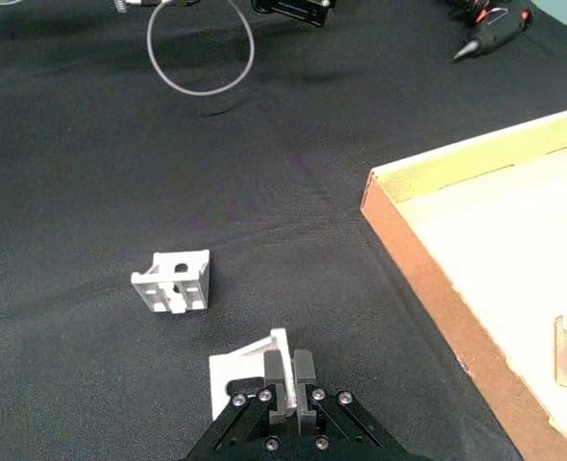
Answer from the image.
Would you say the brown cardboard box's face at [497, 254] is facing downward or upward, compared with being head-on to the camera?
up
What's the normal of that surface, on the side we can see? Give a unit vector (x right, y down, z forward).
[0.04, -0.56, -0.82]
